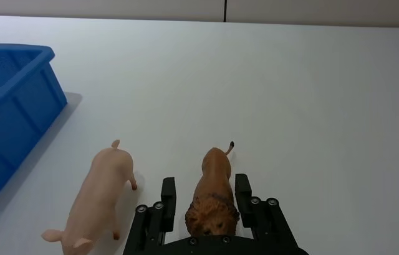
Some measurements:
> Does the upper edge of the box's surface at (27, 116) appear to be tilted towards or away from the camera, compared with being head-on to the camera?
towards
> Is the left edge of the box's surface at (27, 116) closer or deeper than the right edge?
closer
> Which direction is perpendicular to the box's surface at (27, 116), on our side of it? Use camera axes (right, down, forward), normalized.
(0.99, 0.12, -0.02)
